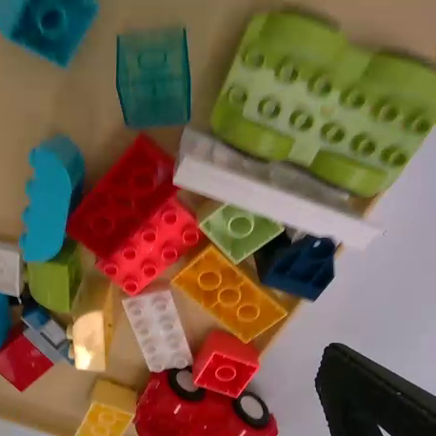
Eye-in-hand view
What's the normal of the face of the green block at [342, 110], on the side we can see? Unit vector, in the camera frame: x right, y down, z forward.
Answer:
[0.10, 0.51, -0.85]
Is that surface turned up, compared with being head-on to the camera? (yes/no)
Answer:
no
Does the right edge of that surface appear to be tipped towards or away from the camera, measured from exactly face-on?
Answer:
away
